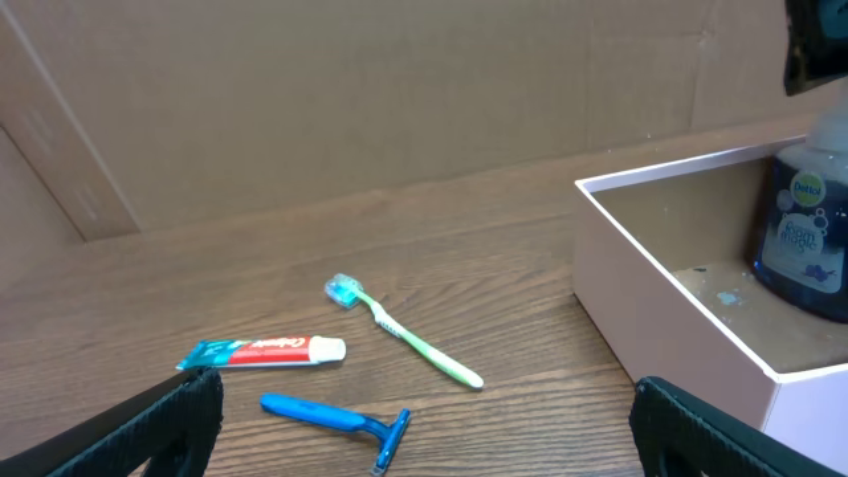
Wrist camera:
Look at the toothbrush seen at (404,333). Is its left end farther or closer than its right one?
farther
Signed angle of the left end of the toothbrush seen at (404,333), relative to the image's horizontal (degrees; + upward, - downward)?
37
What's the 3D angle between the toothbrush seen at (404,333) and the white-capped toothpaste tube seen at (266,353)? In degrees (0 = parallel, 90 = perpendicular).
40 deg
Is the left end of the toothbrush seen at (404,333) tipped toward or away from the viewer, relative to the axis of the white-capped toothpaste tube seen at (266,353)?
away from the viewer
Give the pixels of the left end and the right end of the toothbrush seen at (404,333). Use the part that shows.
(331,277) and (480,390)
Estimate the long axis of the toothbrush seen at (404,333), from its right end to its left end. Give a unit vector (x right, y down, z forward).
x=-0.63, y=-0.30, z=0.72
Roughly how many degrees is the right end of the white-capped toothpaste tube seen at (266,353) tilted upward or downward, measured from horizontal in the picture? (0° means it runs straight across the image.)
2 deg upward
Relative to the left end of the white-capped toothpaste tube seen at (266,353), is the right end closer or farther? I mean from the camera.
closer
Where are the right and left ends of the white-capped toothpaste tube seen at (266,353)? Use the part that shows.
(345,350) and (177,356)
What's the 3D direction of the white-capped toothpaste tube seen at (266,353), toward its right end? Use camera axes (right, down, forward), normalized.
x=0.96, y=-0.10, z=-0.26
